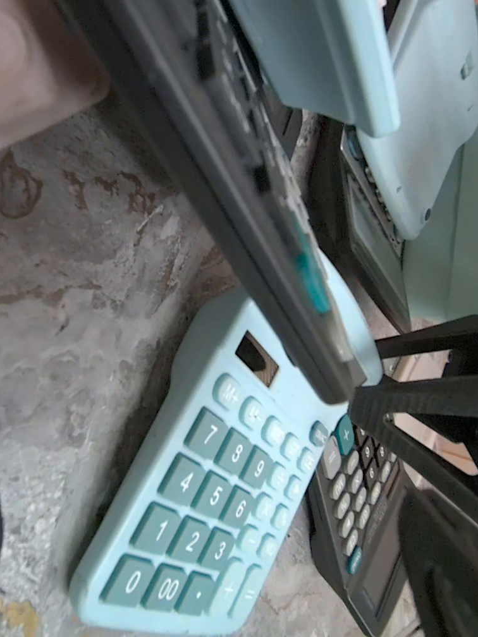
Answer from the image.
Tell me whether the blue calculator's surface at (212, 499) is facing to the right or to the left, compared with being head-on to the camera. right
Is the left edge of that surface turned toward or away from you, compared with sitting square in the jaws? toward
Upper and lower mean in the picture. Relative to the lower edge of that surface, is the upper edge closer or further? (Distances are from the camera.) closer
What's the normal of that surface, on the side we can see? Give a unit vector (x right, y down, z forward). (0.65, 0.23, -0.72)
